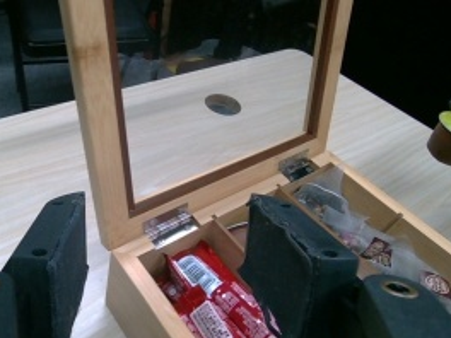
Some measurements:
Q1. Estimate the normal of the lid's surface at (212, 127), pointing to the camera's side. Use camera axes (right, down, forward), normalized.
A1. [0.71, 0.29, -0.64]

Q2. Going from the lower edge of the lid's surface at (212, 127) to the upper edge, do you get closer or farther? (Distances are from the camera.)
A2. closer

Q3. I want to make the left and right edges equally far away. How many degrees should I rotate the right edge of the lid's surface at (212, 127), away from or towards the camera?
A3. turn it 45 deg towards the camera

